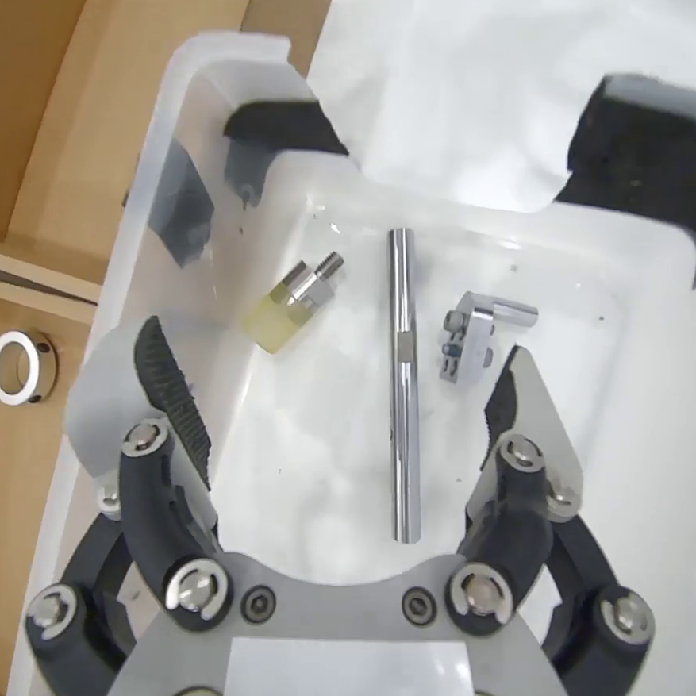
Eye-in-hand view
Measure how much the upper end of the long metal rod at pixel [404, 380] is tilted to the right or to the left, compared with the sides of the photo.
Left by 1 deg.
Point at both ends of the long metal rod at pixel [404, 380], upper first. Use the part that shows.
[400, 228] and [406, 543]
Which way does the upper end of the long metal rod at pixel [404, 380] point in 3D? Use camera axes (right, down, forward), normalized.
x=-0.01, y=-1.00, z=0.02
